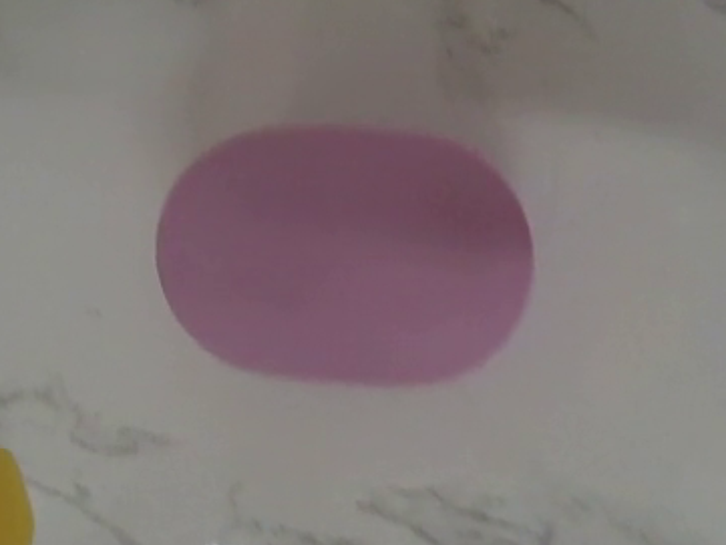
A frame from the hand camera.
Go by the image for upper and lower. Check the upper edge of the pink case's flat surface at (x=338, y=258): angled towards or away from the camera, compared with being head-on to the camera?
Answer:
Towards the camera.
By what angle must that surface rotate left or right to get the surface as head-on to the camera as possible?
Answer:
Turn it right by 8°.
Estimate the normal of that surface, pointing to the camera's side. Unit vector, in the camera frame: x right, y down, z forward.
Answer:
(-0.11, 0.23, -0.97)
